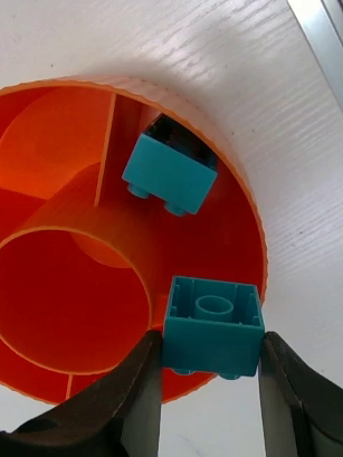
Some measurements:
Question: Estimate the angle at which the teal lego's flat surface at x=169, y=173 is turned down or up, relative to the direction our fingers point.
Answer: up by 24 deg

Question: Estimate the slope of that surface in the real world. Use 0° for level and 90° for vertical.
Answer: 2 deg

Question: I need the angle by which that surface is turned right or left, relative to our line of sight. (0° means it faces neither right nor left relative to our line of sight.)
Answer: left by 6 deg

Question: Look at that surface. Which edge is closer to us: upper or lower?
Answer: upper

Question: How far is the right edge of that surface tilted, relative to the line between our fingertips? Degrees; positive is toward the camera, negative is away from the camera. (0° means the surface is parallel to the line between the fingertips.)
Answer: 0

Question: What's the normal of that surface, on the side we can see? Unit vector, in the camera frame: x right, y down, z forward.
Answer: [-0.09, 0.32, -0.94]

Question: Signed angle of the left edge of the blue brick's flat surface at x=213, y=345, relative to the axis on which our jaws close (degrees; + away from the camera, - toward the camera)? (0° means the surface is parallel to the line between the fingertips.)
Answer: -1

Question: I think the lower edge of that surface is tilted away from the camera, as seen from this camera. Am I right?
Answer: yes

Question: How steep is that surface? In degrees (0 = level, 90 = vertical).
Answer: 5 deg

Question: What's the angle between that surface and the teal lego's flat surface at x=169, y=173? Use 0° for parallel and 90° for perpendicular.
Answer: 3 deg

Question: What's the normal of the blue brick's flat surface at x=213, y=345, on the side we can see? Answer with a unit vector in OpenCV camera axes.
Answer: [-0.07, 0.27, -0.96]

